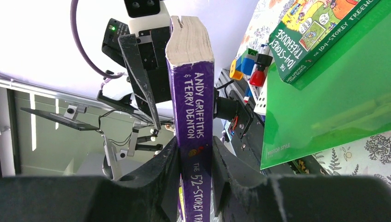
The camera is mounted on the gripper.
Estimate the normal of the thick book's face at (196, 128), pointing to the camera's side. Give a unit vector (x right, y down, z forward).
x=0.13, y=0.53, z=-0.84
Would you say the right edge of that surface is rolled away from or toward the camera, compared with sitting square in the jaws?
Away from the camera.
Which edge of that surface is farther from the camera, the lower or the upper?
The lower edge.
